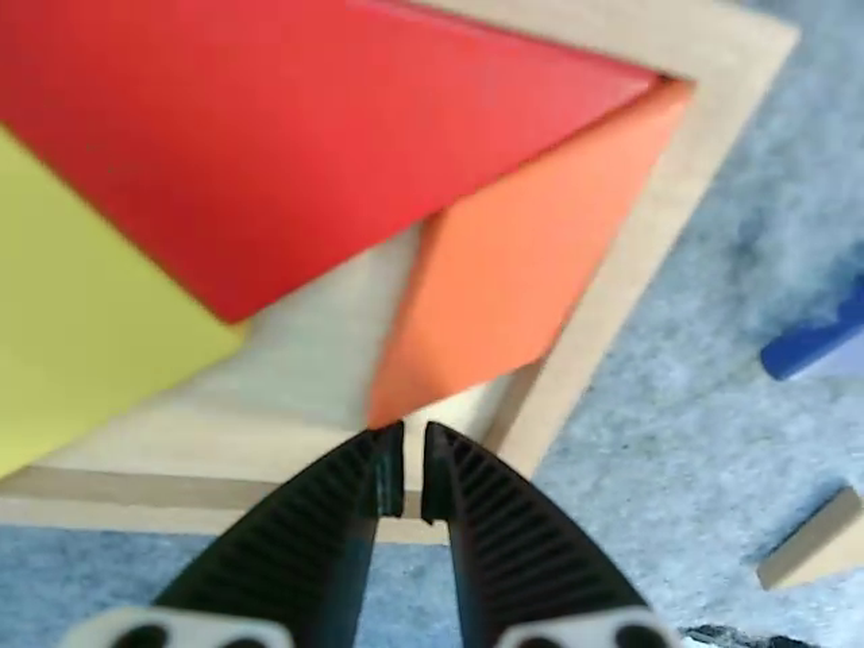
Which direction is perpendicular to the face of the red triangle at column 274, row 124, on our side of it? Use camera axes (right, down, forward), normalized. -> x=0.08, y=0.67, z=-0.73
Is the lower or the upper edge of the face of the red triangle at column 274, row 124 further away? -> lower
